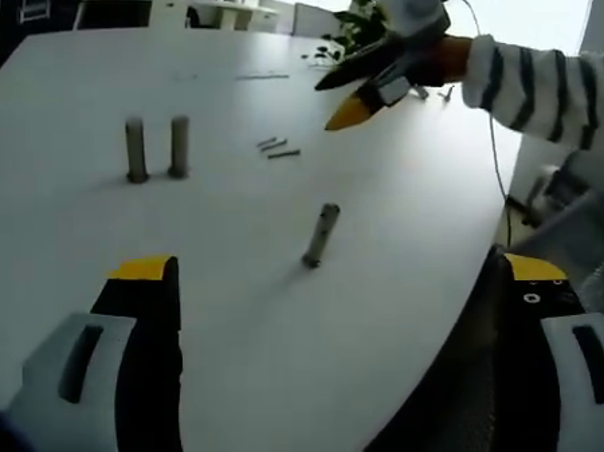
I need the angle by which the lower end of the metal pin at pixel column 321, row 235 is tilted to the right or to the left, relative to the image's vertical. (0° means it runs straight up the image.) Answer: 21 degrees left
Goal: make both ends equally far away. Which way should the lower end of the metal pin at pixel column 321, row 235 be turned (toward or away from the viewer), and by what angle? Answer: Turn it 44 degrees toward the viewer
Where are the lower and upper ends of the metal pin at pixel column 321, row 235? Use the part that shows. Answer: column 308, row 267 and column 333, row 203
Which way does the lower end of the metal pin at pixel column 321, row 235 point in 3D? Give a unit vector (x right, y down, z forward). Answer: x=-0.22, y=0.70, z=0.68
